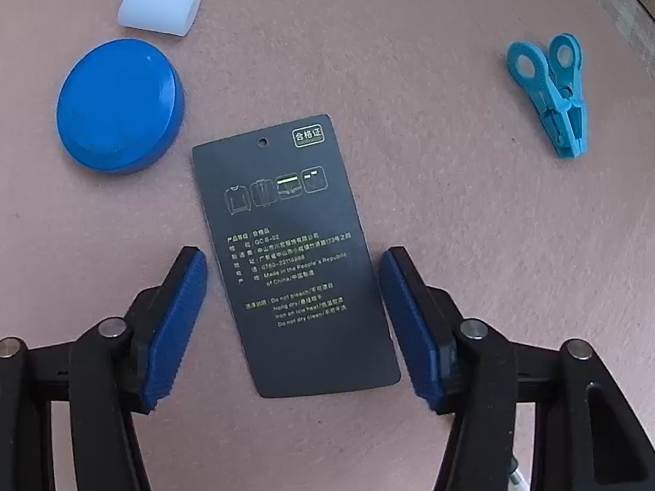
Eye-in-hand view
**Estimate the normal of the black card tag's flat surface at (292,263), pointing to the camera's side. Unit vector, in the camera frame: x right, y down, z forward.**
x=0.08, y=0.04, z=-1.00

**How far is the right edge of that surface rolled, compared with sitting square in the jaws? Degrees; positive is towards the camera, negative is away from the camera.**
1

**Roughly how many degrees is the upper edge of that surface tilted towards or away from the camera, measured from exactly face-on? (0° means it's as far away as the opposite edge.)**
5 deg towards

